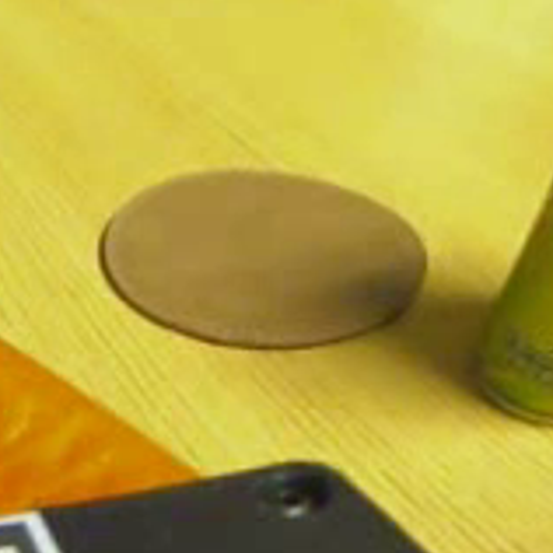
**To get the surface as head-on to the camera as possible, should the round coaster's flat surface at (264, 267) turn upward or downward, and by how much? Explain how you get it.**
Normal (right, down, forward): [0.18, -0.79, -0.58]
Result: Turn it down by 54°.

